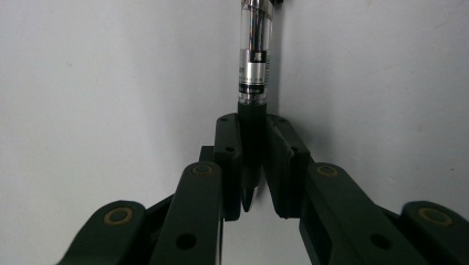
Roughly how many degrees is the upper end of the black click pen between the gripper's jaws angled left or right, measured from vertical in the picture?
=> 2° right
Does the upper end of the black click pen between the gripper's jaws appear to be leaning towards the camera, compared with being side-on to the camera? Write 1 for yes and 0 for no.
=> 1
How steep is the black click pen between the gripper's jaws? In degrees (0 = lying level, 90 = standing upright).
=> 0°
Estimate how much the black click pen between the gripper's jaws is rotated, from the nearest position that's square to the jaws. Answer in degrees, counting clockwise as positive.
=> 0
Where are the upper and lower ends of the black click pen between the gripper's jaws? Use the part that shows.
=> column 256, row 0 and column 250, row 211
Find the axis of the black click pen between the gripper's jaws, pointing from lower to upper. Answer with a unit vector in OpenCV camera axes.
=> x=0.00, y=-0.93, z=-0.37
